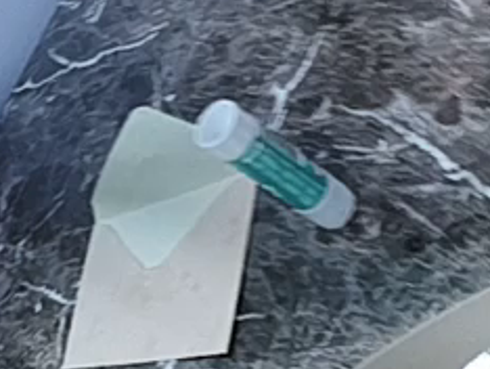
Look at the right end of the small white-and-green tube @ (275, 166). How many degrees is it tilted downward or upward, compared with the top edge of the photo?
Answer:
35 deg downward
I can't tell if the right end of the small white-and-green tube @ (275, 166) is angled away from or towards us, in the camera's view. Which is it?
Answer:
away from us
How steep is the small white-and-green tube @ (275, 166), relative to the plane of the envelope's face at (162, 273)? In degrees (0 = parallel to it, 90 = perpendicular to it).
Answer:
90 deg
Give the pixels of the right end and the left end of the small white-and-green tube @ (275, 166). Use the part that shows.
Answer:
(349, 218) and (201, 114)
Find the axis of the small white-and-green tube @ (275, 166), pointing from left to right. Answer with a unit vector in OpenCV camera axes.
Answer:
(0.67, 0.44, 0.60)
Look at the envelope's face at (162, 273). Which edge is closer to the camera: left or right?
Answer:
the right edge
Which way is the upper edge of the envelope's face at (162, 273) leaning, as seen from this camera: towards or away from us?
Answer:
away from us
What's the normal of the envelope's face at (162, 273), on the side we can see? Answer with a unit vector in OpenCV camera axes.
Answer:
(-0.67, -0.44, -0.60)
